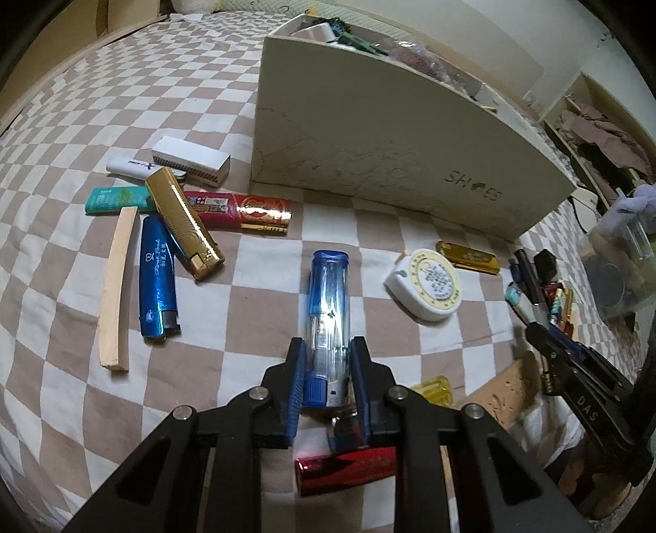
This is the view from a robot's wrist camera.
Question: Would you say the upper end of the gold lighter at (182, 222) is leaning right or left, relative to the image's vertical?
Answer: Left.

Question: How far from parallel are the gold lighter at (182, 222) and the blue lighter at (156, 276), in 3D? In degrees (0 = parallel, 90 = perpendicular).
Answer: 28°.

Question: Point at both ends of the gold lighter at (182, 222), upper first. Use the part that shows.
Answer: (155, 172) and (212, 270)

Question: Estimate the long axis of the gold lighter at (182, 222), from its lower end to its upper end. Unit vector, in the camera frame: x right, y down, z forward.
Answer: (-0.60, -0.80, -0.01)

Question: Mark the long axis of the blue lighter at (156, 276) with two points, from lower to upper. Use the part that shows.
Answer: (161, 338) and (156, 214)

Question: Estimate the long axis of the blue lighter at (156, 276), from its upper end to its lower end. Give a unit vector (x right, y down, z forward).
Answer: (0.33, 0.86, -0.39)

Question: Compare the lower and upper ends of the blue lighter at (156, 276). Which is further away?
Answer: The upper end.

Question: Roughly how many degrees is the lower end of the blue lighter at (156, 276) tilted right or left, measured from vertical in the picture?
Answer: 2° right.

